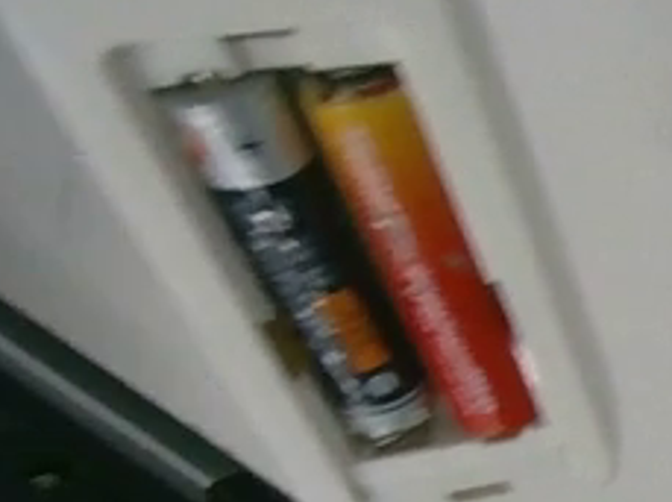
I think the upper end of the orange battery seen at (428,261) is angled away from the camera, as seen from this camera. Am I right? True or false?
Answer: false
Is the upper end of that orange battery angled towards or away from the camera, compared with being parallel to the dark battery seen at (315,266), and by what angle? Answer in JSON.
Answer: {"direction": "away", "degrees": 1}
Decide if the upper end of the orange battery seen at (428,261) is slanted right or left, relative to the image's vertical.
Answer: left
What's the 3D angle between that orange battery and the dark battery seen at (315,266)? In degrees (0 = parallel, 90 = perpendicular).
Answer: 2 deg
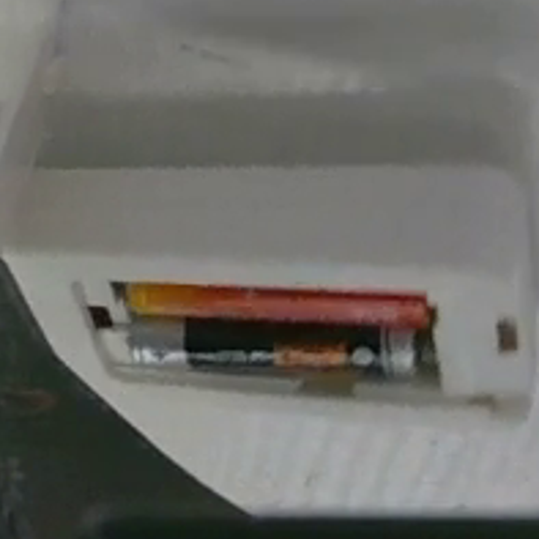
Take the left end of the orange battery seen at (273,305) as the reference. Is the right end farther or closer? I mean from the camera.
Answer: closer
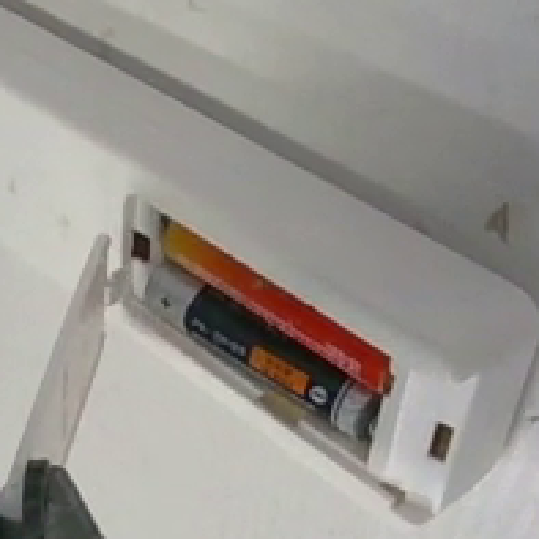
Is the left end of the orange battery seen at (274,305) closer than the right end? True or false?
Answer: false
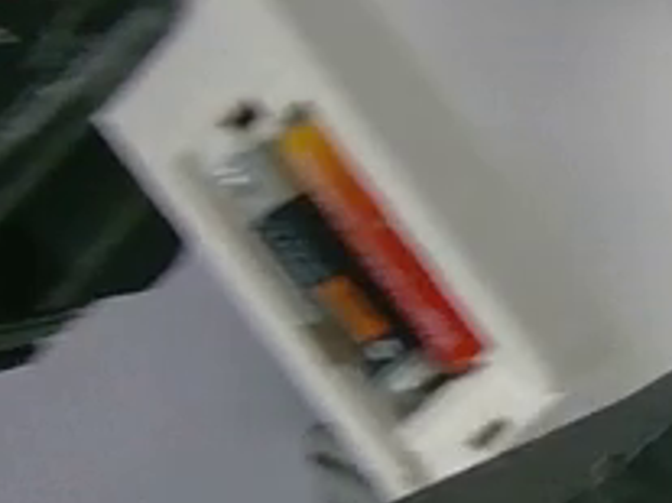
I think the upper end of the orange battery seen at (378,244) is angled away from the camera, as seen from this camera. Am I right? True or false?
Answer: true
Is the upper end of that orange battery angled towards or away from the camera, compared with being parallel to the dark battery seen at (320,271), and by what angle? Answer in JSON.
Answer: {"direction": "towards", "degrees": 2}
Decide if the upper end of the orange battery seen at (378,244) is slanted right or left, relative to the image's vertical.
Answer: left
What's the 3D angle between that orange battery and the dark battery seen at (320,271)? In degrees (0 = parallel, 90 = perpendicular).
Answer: 2 deg
